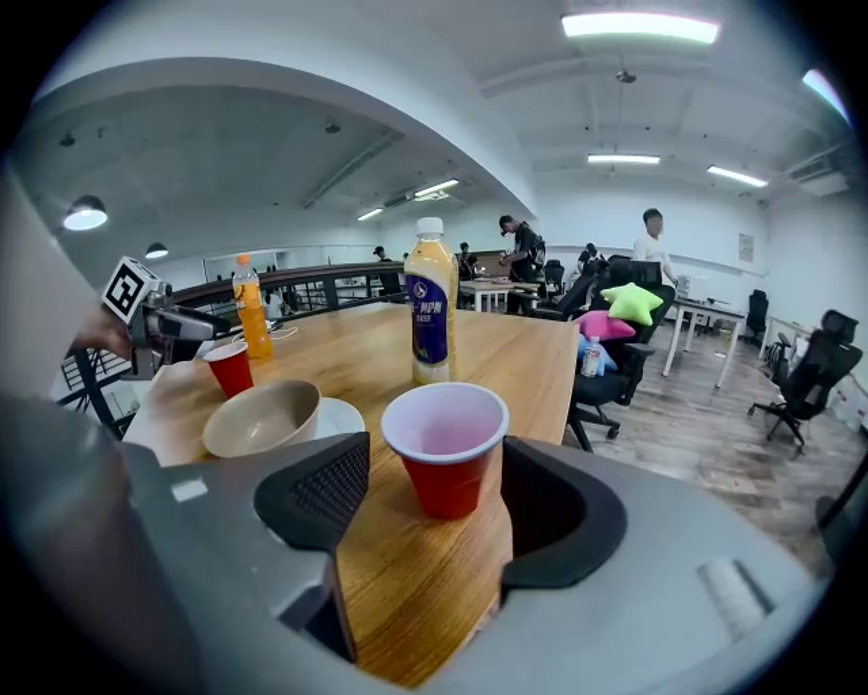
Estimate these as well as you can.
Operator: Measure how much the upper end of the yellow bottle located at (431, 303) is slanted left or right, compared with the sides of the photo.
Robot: Left by 2°
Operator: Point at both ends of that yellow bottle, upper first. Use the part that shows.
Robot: (428, 218) and (434, 384)
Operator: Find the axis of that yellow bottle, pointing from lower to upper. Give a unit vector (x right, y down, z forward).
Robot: x=-0.03, y=-0.95, z=-0.31
